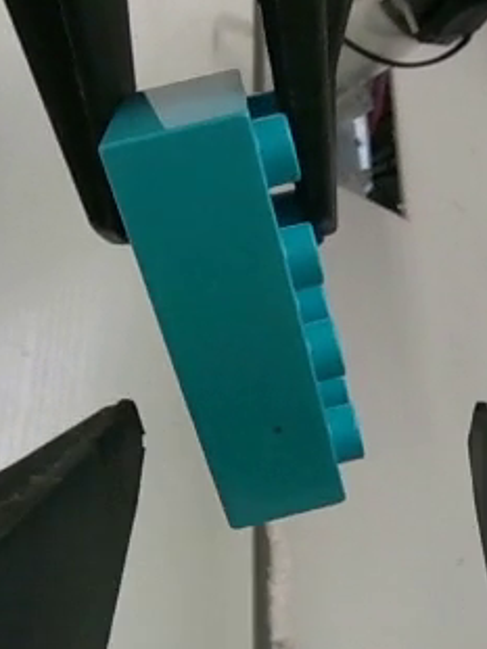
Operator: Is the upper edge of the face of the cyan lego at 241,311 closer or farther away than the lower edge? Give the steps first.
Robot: Normal (right, down, forward): [0.01, 0.46, -0.89]
Result: Closer.
